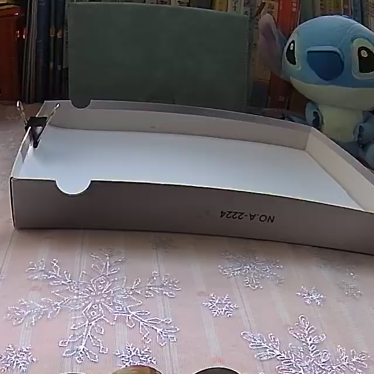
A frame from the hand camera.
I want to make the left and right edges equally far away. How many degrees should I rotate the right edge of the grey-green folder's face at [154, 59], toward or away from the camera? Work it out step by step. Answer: Normal (right, down, forward): x=0.22, y=0.18, z=-0.96
Result: turn it toward the camera by 9 degrees
